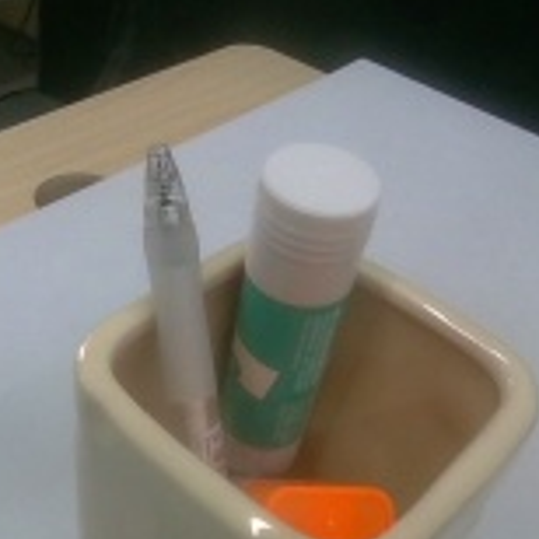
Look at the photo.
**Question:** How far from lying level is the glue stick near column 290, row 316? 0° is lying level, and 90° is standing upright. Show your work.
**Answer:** Ends: upper column 336, row 148; lower column 245, row 476
Axis, lower to upper (right, down, forward): x=0.17, y=-0.76, z=-0.63
Up: x=0.16, y=-0.78, z=-0.61
Result: 88°

